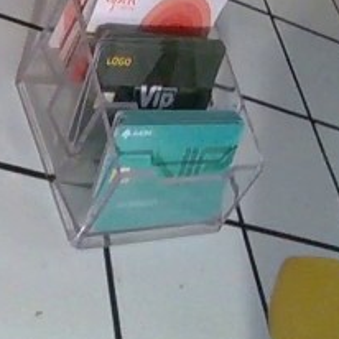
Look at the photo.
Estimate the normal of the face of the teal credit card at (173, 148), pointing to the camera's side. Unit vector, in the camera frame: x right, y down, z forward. (0.70, 0.33, -0.63)
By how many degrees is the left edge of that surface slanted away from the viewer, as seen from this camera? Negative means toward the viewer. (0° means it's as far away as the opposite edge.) -48
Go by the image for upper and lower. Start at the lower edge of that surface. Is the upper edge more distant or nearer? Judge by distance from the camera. Nearer
